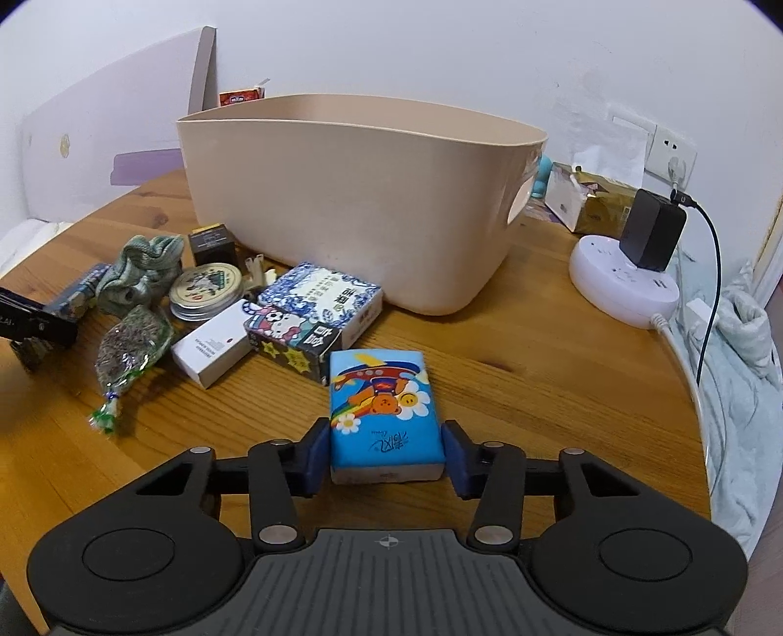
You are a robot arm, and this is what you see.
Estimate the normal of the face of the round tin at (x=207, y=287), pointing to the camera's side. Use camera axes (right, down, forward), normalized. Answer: (0.09, -0.77, -0.64)
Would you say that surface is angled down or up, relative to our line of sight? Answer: up
